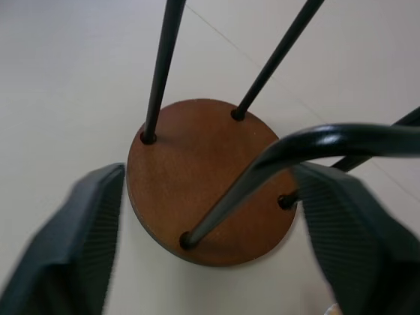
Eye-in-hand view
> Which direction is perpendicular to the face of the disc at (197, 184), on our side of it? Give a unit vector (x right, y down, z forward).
[0.28, -0.44, -0.85]
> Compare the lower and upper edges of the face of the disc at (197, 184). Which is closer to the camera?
The lower edge
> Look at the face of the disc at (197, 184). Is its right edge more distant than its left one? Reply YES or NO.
YES
